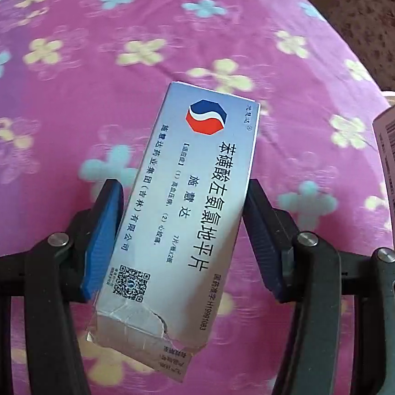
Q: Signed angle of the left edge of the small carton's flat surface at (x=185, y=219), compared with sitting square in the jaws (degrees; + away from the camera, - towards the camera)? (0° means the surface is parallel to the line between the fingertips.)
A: -3
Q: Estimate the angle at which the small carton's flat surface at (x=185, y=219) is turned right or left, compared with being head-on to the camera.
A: Right by 5°
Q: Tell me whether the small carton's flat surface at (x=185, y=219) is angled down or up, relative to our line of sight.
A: Up
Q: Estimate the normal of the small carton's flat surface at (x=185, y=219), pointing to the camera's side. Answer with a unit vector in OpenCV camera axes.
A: (0.13, -0.24, -0.96)
